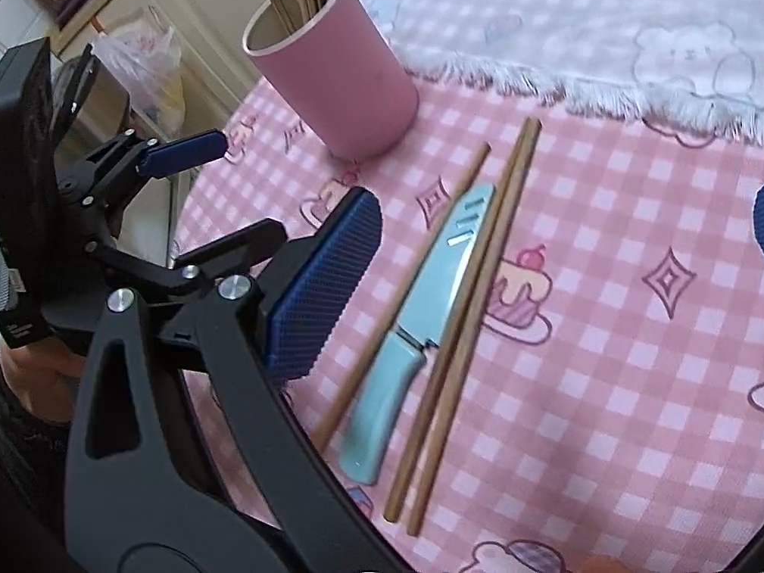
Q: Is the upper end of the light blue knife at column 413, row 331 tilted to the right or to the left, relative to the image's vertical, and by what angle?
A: right by 25 degrees
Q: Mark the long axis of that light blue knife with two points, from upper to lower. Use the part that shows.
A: column 484, row 181 and column 346, row 477
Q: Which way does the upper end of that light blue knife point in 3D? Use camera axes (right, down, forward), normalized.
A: x=0.46, y=-0.89, z=0.01
